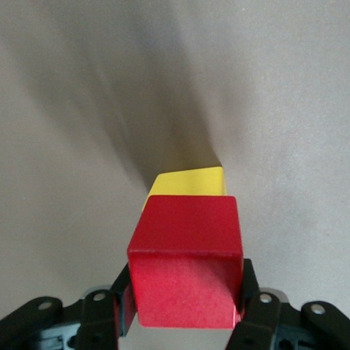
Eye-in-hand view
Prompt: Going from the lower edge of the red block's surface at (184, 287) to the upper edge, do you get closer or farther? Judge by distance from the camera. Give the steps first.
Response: Normal (right, down, forward): (-0.15, 0.39, -0.91)
Result: Closer

